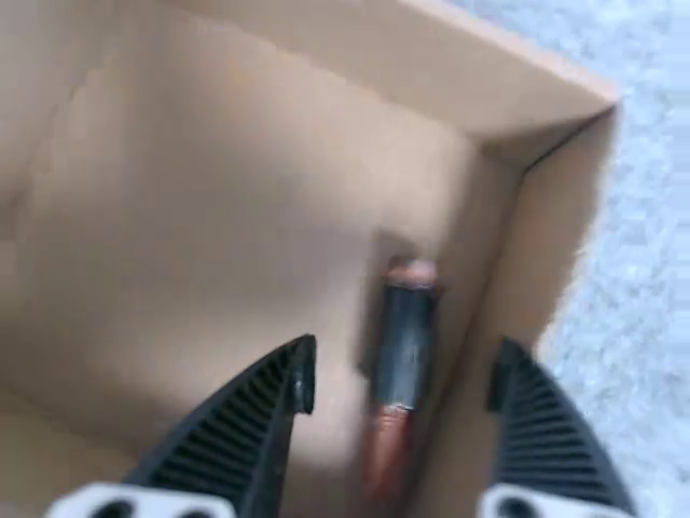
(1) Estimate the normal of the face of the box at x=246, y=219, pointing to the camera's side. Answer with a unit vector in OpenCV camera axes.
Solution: x=0.04, y=-0.11, z=-0.99
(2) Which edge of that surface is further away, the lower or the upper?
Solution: Upper.
